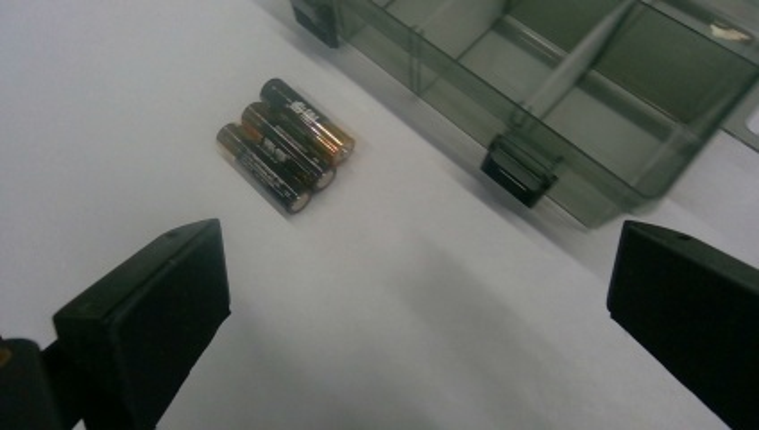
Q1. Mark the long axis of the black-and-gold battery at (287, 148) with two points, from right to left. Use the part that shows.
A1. (329, 183) and (243, 111)

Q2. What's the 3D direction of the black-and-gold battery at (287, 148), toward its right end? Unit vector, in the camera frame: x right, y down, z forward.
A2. [0.76, 0.62, -0.20]

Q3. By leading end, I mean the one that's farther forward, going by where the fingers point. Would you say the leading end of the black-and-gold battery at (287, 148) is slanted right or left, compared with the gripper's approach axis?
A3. left

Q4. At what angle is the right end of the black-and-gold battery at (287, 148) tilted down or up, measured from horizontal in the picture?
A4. 40 degrees down

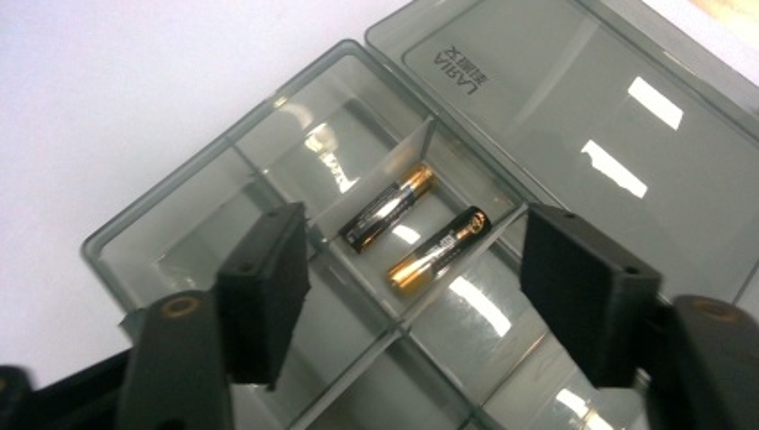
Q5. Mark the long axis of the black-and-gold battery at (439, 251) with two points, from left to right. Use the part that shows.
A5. (394, 288) and (484, 214)

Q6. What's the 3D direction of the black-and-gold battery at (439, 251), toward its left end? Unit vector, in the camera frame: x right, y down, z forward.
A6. [-0.78, 0.62, -0.09]

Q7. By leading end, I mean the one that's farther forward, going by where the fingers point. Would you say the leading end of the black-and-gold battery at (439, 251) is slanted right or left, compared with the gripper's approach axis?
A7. right

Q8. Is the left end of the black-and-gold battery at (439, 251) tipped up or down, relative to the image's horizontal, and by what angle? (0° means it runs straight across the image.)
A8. 40 degrees down

